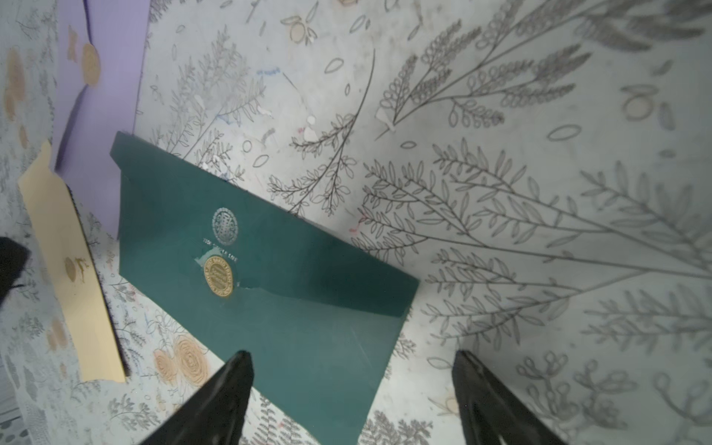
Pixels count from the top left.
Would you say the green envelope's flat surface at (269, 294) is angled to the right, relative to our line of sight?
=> Nope.
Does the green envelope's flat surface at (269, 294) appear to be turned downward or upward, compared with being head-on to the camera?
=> Down.
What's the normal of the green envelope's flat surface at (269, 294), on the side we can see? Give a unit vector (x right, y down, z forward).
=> x=-0.41, y=0.17, z=-0.90
